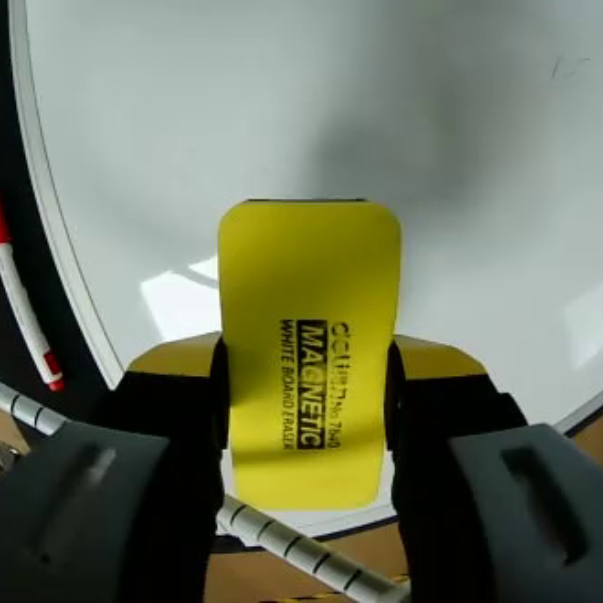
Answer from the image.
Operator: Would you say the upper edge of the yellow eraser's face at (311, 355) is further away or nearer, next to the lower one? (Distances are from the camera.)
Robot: Nearer
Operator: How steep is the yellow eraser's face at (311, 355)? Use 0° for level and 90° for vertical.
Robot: 3 degrees
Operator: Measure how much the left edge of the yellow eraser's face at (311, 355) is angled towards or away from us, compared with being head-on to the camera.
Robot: 0 degrees
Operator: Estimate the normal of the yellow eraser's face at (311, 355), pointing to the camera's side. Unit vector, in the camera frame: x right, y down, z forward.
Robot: (-0.02, 0.24, -0.97)
